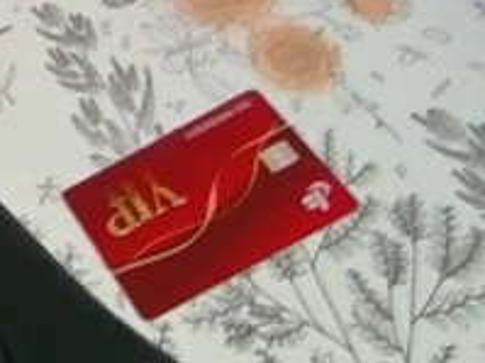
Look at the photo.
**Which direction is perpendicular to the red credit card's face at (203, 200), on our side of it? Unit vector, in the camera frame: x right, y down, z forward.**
[-0.04, -0.42, -0.91]

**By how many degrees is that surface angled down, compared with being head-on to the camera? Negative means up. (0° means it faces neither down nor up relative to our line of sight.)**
-24

